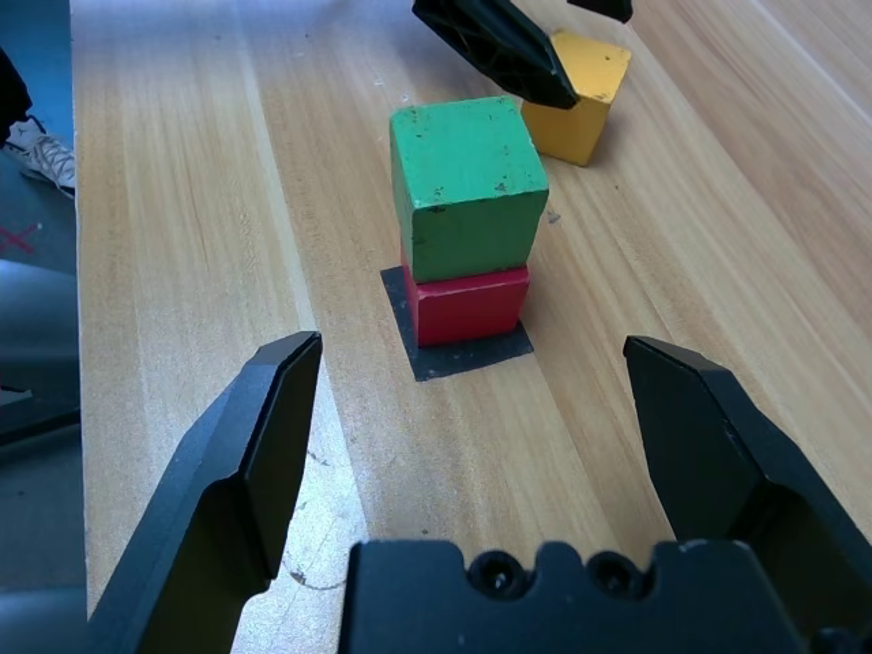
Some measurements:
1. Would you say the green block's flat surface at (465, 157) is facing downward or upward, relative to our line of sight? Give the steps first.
Normal (right, down, forward): x=0.03, y=-0.47, z=-0.88
Result: up
